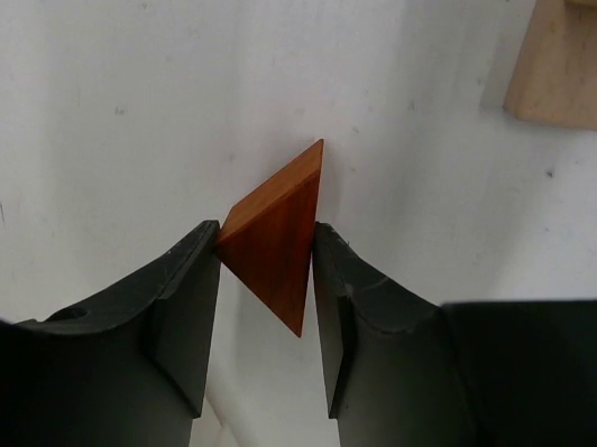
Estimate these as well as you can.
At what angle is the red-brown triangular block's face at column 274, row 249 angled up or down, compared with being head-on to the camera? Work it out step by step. Normal (right, down, forward): x=0.04, y=0.50, z=-0.86
Result: 33° down
